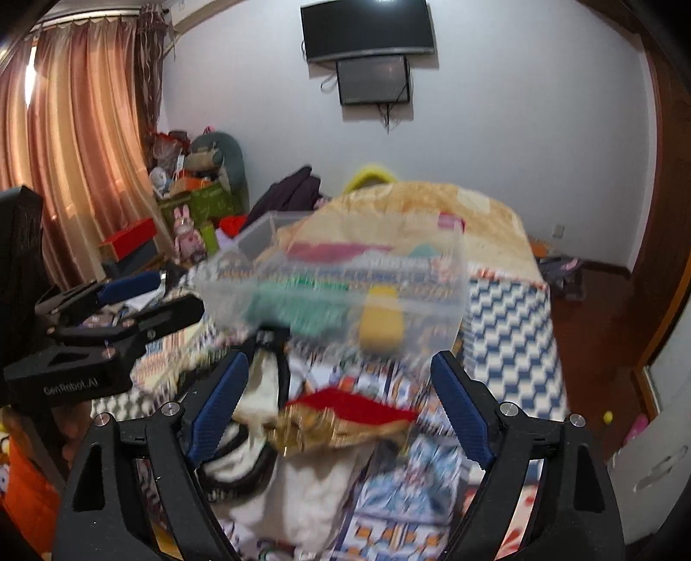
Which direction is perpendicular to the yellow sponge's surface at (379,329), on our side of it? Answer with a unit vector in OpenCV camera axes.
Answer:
[-0.30, 0.63, -0.72]
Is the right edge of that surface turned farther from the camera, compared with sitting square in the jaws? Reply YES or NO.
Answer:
NO
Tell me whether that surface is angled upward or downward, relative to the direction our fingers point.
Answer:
Downward.
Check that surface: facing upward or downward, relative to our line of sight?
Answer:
Downward.
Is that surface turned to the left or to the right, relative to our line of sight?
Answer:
To the left.
